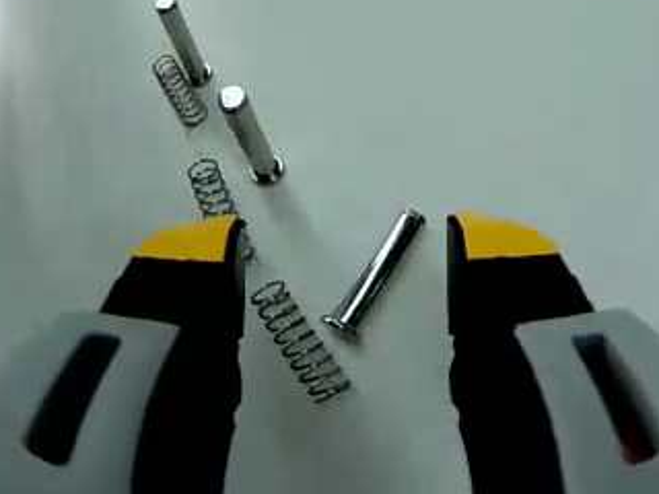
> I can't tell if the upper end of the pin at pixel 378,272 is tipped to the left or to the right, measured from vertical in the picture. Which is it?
right
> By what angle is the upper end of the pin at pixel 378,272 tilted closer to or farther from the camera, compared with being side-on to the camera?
farther by 12 degrees
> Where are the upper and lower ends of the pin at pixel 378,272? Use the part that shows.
416,212 and 337,330
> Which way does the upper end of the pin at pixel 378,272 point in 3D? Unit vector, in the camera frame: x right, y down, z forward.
[0.56, -0.80, 0.20]
